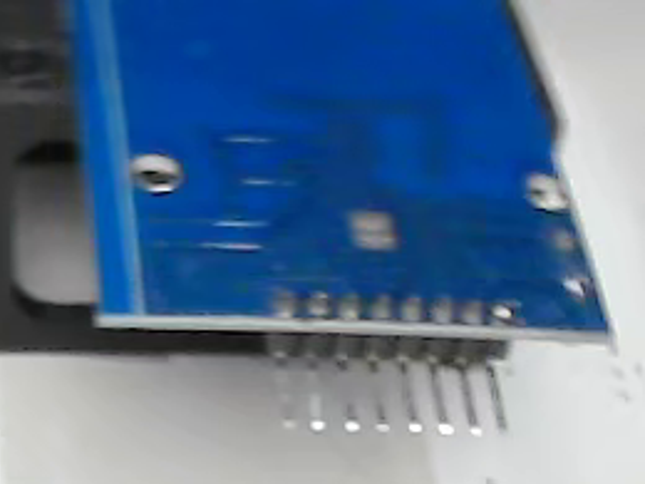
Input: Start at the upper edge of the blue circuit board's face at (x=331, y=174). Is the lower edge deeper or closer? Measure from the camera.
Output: closer
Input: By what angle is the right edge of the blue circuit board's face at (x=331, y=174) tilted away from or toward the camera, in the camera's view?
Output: 11° away from the camera
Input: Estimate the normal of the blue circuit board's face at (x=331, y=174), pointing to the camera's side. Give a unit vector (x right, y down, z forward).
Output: (0.13, -0.67, -0.73)
